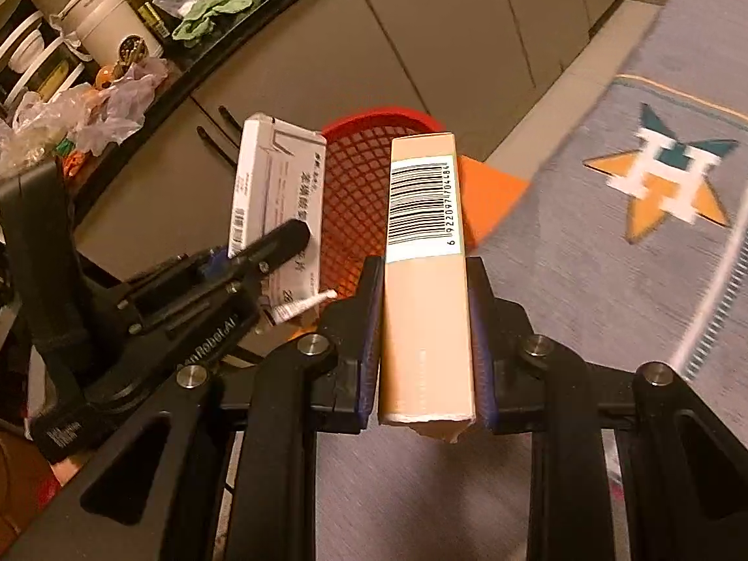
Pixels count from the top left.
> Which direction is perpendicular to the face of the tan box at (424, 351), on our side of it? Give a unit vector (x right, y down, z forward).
[-0.20, -0.36, -0.91]
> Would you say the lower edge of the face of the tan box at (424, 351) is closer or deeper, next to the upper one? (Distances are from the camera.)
closer
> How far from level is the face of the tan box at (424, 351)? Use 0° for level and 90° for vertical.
16 degrees
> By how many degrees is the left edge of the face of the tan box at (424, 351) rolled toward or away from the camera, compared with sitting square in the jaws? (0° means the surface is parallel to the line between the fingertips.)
6 degrees away from the camera
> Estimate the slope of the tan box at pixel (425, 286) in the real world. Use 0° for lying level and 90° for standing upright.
1 degree
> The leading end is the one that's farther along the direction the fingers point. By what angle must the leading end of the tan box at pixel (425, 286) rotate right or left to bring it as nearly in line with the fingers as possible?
turn it 1 degree left
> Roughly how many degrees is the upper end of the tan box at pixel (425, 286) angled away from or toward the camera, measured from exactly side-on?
28 degrees away from the camera
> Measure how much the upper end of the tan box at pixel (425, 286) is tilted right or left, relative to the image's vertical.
1 degree right
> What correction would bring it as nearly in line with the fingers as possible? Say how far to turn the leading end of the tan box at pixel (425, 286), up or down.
turn it 34 degrees down
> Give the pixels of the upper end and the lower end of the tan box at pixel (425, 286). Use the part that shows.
(426, 133) and (423, 437)
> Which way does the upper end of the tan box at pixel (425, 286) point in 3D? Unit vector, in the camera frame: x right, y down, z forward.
[0.08, -0.91, 0.41]
